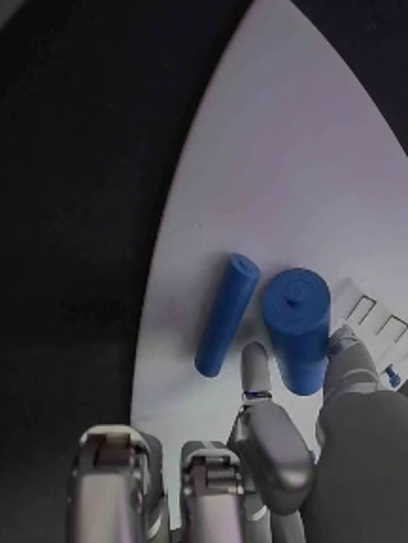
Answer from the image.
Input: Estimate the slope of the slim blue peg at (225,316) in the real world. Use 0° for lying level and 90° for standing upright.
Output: 1 degree.
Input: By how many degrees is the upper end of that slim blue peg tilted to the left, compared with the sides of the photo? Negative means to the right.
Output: -22
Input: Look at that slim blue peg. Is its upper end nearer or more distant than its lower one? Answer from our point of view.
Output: Nearer.
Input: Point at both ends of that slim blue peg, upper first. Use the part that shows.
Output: (249,259) and (203,375)
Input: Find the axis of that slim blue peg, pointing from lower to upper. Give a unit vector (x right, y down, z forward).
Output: [0.34, -0.83, -0.45]
